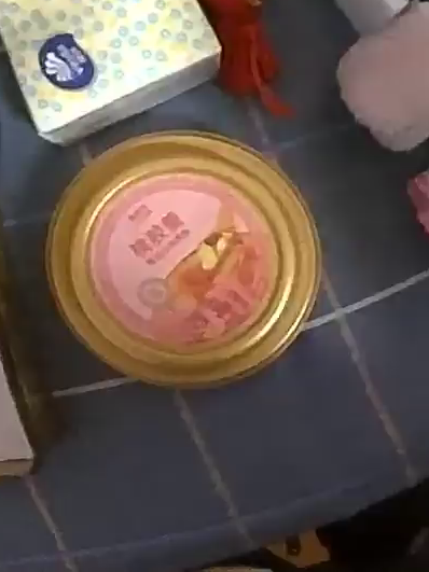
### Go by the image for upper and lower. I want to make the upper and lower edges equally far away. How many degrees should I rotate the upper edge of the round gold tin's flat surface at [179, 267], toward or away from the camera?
turn it away from the camera by 1 degree

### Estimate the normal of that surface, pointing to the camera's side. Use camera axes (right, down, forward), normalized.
(0.03, 0.04, -1.00)

